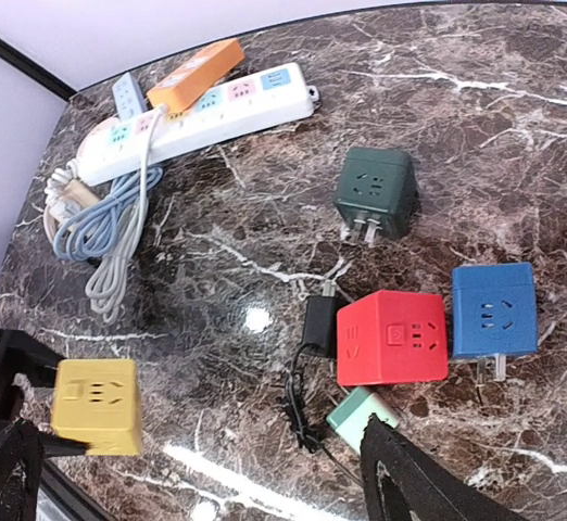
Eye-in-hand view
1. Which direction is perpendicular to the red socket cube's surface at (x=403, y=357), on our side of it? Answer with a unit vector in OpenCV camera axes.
x=0.33, y=-0.33, z=-0.89
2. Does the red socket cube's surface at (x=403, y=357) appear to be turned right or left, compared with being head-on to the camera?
right
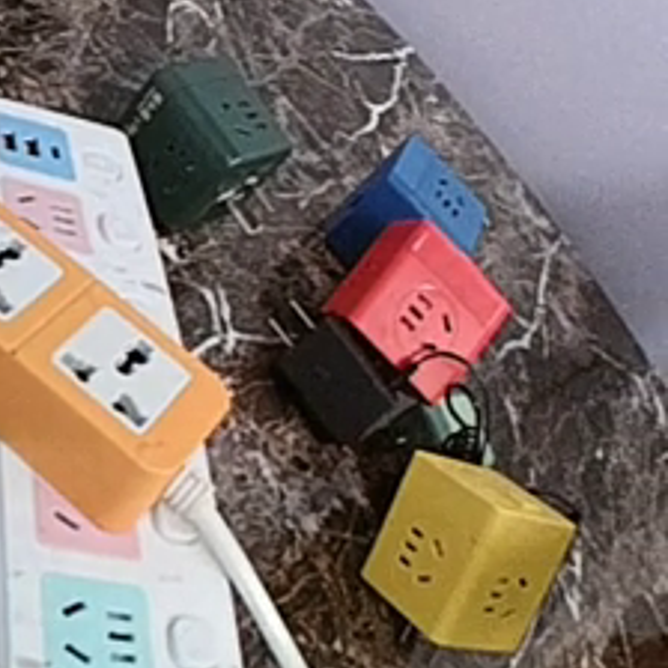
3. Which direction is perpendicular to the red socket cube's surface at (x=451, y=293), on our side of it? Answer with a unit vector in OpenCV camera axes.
x=0.22, y=0.08, z=-0.97
